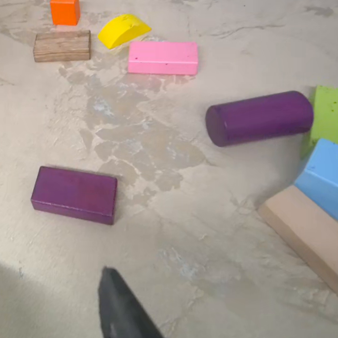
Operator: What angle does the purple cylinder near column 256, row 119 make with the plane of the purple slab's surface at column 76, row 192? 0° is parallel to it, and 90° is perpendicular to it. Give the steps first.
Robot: Ends: right column 313, row 108; left column 207, row 129
Axis, left to right (right, down, forward): (0.94, -0.21, 0.27)
Other normal: (0.14, -0.51, -0.85)
Result: 1 deg.
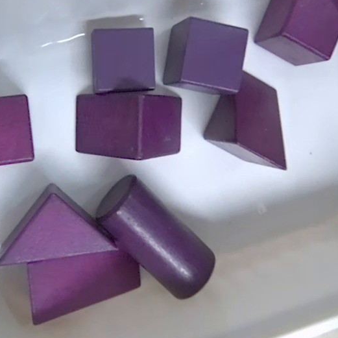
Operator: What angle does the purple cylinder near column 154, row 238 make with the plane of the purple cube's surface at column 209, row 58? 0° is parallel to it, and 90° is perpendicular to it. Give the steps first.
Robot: Ends: right column 204, row 285; left column 107, row 193
Axis, left to right (right, down, forward): (0.70, 0.66, 0.27)
Other normal: (0.27, 0.14, -0.95)
Result: 2 deg.
